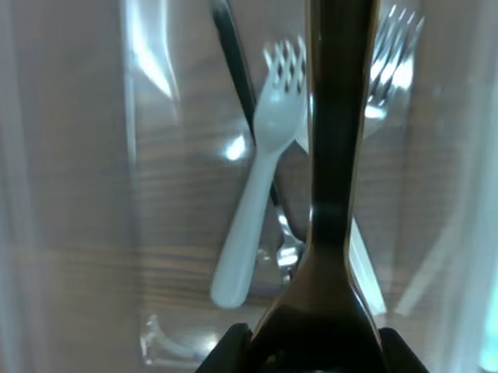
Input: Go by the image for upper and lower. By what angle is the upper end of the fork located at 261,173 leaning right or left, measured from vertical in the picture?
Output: right by 16°
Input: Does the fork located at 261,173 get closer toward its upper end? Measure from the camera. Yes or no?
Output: yes
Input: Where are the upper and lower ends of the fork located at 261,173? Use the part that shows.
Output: 299,39 and 224,307
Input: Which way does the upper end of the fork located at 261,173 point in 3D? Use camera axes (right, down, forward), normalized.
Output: (0.25, -0.93, -0.27)
